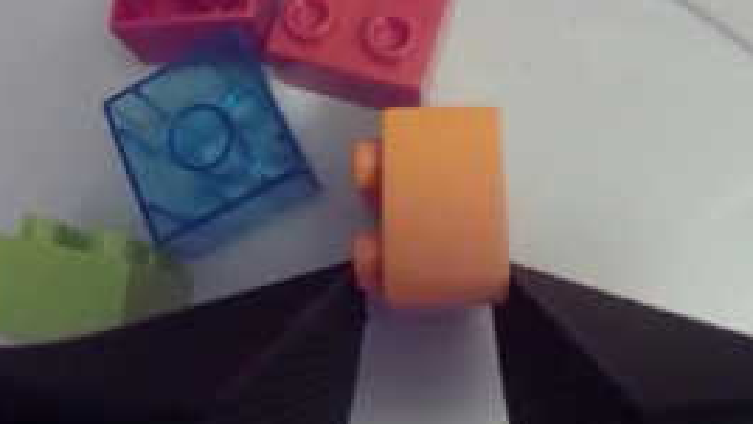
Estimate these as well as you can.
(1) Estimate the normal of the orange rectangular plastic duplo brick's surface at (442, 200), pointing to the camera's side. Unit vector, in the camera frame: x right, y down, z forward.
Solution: x=-0.05, y=-0.12, z=-0.99
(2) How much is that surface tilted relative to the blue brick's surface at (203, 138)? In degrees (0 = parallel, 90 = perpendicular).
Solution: 4°
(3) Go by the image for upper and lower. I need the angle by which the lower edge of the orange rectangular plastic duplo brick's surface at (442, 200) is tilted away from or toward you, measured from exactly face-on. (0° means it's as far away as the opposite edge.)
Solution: 8° toward me
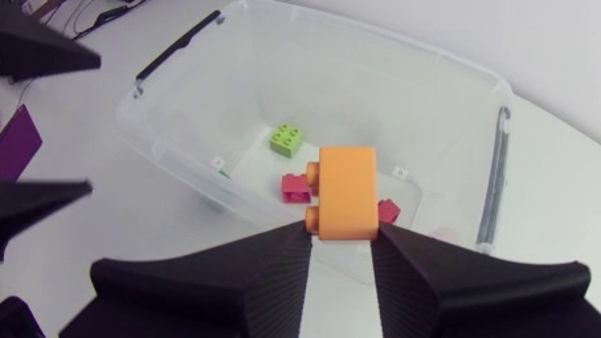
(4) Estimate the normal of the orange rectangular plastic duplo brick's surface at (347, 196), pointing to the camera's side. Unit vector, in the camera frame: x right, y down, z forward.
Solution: x=-0.13, y=-0.31, z=-0.94
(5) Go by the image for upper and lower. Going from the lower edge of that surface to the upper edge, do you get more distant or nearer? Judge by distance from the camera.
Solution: more distant
